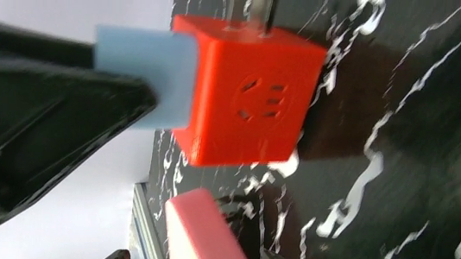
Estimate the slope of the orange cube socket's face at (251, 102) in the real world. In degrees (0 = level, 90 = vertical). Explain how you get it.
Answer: Normal (right, down, forward): (0.36, 0.43, -0.83)
Up: (-0.89, 0.01, -0.46)
Result: 86°
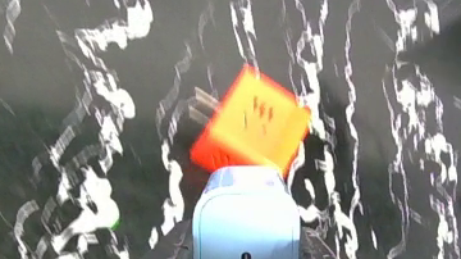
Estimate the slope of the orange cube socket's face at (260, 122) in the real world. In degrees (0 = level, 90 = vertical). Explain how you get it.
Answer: Normal (right, down, forward): (0.25, -0.33, -0.91)
Up: (0.28, -0.32, -0.90)
Result: 2°
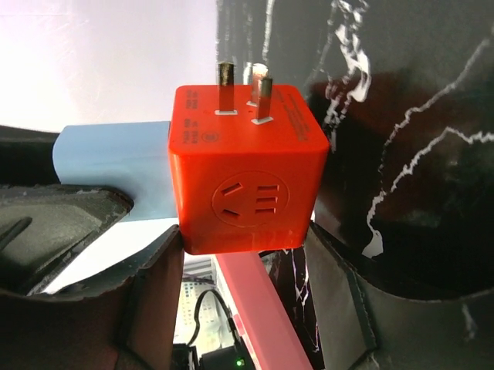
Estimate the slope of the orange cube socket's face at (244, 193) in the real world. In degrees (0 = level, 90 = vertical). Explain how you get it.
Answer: Normal (right, down, forward): (0.12, 0.62, -0.77)
Up: (-0.96, 0.15, -0.24)
Result: 81°
